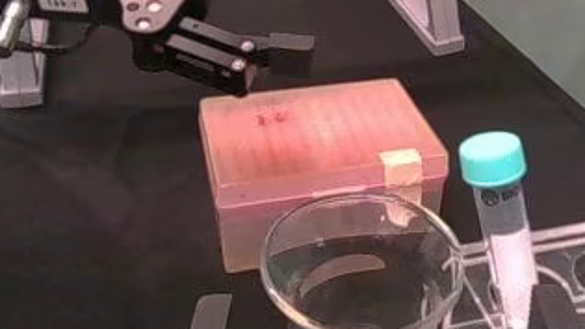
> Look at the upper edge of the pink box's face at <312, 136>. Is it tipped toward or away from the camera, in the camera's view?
away
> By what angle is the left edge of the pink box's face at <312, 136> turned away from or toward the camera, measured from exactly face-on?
2 deg toward
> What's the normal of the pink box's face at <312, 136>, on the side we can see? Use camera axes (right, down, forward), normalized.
x=0.00, y=-0.77, z=-0.64
